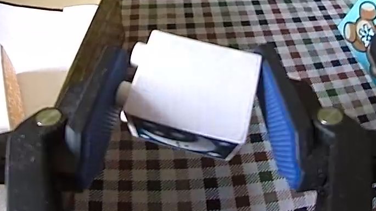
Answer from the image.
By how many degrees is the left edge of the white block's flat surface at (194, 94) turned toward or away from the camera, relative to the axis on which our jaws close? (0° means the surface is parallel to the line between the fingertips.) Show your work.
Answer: Normal (right, down, forward): x=0.01, y=-0.32, z=-0.95
Line between the fingertips: x=1.00, y=0.00, z=0.02
Result: 0 degrees.
